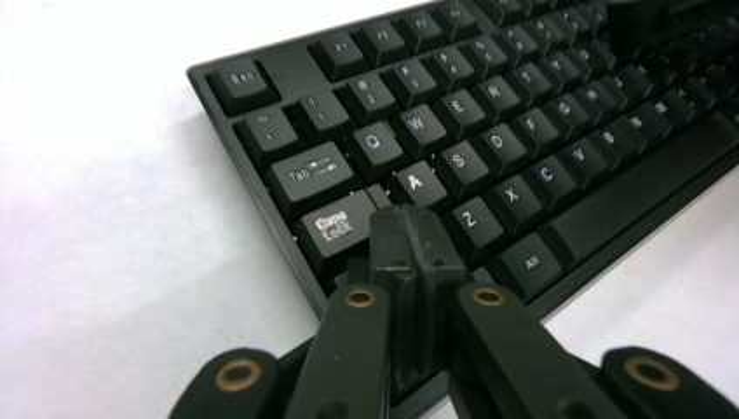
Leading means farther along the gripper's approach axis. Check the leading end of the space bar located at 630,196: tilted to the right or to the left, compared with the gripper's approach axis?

To the right.

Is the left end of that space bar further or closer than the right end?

Closer.

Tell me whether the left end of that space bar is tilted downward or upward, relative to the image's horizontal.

Downward.

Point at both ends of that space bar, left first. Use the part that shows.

551,254 and 730,122

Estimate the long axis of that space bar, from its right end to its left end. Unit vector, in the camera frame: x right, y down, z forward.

(-0.82, 0.42, -0.39)

